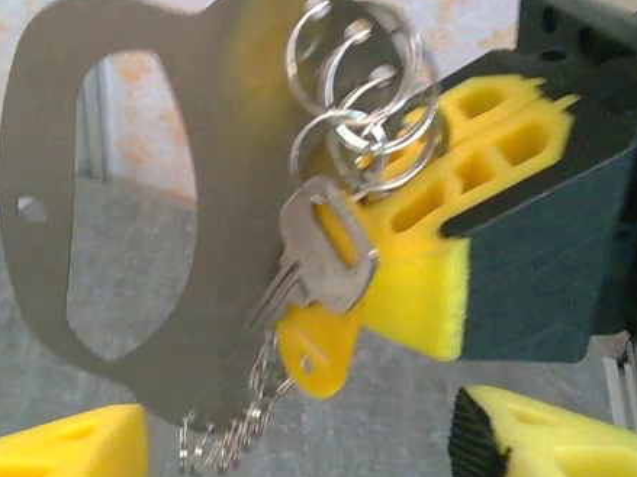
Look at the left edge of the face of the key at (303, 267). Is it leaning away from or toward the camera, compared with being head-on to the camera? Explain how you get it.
Normal (right, down, forward): x=-0.79, y=0.26, z=-0.55
Result: away from the camera
